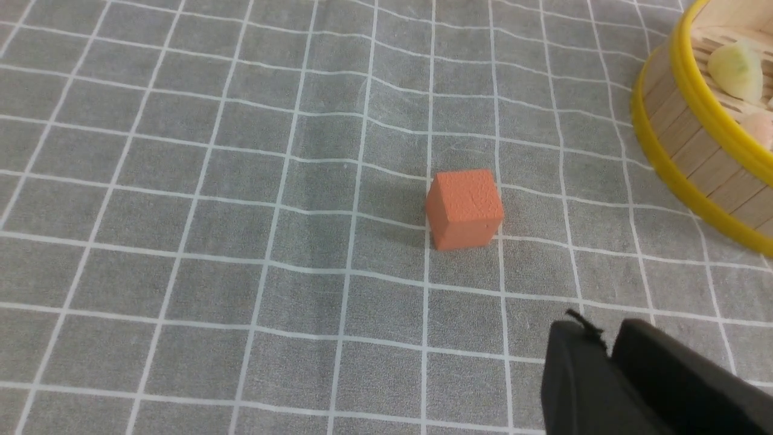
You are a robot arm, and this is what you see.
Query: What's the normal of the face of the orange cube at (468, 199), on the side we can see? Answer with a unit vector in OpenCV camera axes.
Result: x=0.15, y=-0.52, z=-0.84
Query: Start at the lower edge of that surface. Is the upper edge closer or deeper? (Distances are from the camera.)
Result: Deeper.
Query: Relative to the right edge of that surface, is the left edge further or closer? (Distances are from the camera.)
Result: Closer.
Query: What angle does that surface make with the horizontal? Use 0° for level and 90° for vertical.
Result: 0°.
